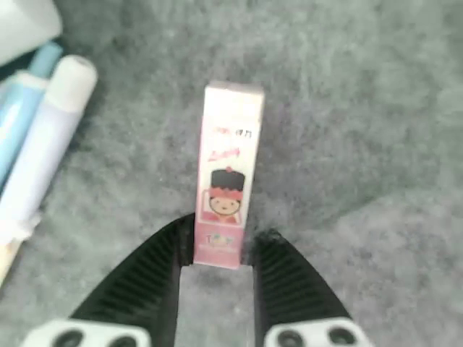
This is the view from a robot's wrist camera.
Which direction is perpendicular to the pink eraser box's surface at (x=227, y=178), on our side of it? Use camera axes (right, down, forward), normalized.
(-0.09, 0.44, -0.89)

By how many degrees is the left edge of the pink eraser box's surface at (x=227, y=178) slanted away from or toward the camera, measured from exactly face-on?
away by 6°

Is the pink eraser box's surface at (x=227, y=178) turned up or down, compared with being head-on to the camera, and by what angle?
down by 27°

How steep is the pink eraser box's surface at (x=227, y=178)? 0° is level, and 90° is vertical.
5°

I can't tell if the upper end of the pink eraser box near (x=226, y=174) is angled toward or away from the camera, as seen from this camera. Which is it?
toward

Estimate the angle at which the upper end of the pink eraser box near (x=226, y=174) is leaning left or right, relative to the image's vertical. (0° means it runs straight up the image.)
right by 5°

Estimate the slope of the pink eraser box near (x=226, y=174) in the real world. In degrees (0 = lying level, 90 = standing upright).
2°

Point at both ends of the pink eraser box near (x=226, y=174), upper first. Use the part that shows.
(x=233, y=83) and (x=218, y=267)

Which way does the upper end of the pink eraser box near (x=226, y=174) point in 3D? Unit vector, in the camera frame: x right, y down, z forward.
(0.08, -0.89, -0.45)

